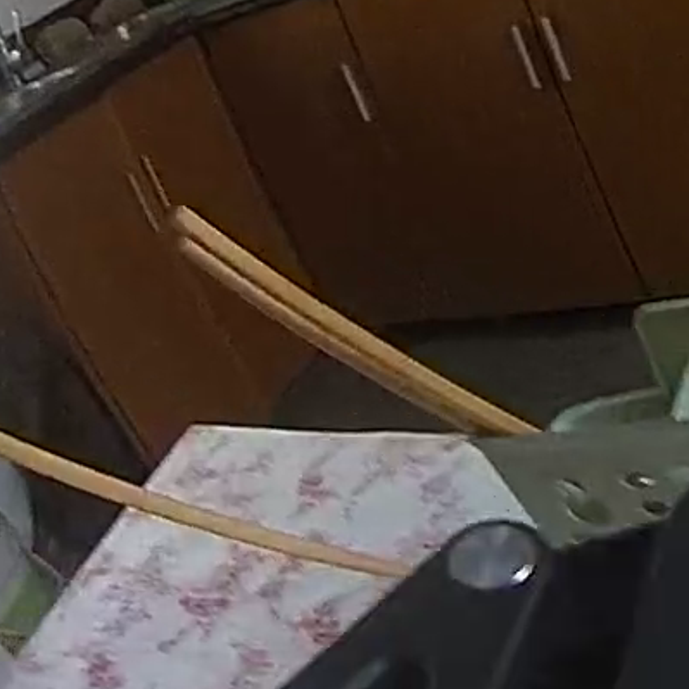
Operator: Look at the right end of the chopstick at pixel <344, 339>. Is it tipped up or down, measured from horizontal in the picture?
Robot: Down.
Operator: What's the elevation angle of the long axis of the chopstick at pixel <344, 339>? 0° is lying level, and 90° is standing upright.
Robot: 61 deg.
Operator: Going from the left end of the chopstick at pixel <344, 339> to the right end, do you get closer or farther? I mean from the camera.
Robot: Farther.
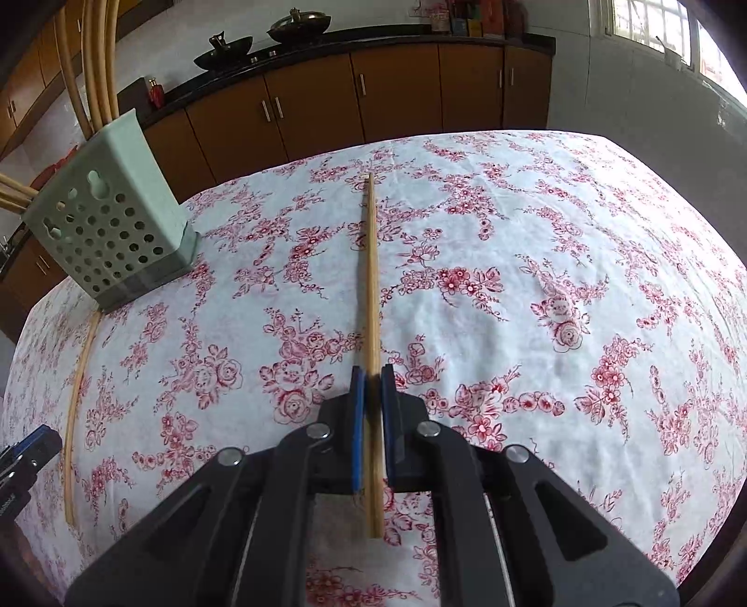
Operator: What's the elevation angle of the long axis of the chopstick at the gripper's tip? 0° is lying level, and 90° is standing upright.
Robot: 0 deg.
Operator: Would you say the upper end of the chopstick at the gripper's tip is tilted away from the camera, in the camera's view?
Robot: Yes.
